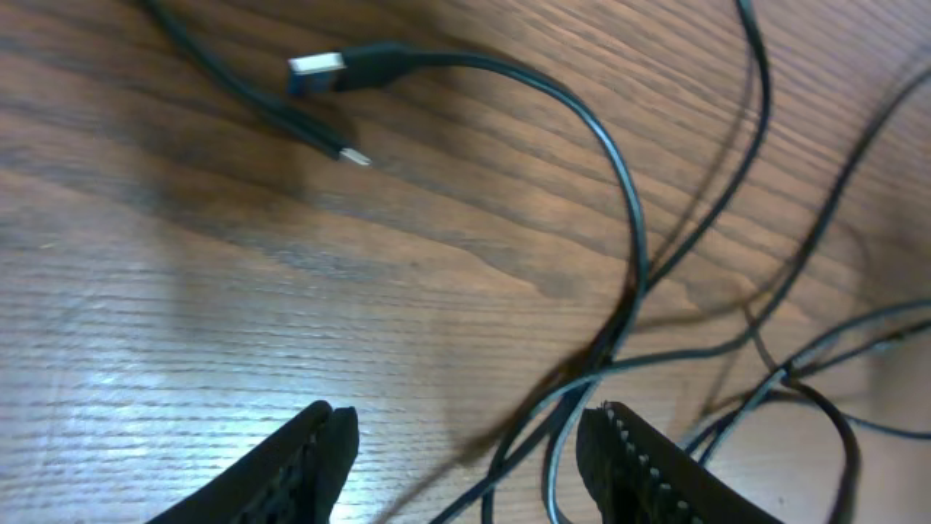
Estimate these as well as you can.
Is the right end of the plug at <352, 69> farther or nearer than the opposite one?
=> Farther.
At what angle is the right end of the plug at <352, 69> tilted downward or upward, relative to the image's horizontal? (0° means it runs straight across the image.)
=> 10° upward.
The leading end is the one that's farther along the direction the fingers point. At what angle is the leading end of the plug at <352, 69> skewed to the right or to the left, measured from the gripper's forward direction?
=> 55° to the right.
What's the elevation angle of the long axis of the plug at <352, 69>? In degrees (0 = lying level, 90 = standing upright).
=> 7°.
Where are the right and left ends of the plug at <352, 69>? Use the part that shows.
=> <414, 59> and <287, 80>
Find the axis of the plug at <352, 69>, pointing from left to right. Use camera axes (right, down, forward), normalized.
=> [0.82, -0.34, 0.45]
